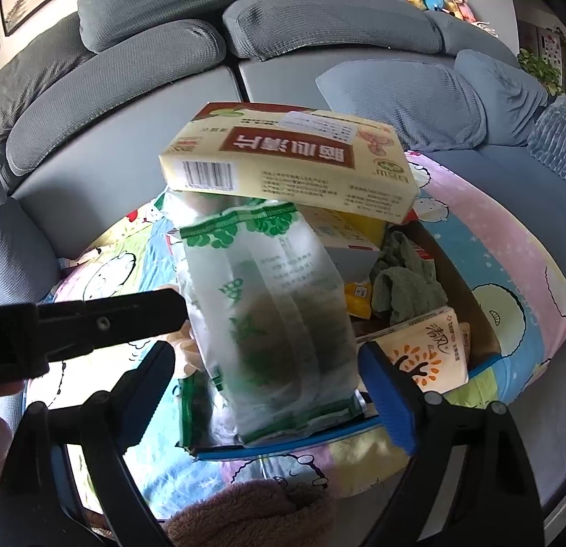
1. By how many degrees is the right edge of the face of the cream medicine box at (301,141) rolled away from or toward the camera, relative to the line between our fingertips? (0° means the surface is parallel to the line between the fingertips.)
2° away from the camera
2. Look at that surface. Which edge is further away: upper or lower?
The upper edge
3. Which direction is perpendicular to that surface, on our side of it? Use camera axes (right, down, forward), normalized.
x=0.08, y=-0.54, z=-0.84
